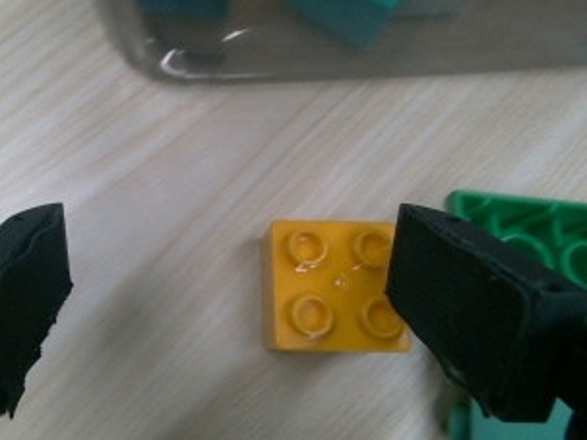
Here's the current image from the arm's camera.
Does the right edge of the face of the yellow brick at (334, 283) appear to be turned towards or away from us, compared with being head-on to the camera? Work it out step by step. Normal (right, down, forward): (0.18, -0.23, -0.96)
Result: Away from us.
